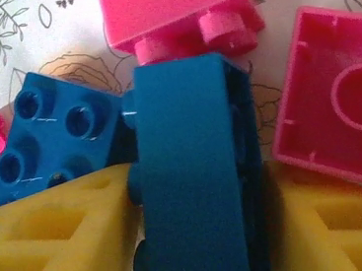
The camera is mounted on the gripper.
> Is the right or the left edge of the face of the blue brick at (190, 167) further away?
left
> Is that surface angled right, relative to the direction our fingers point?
nope
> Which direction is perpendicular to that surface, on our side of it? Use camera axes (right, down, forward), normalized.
(-0.27, -0.02, -0.96)
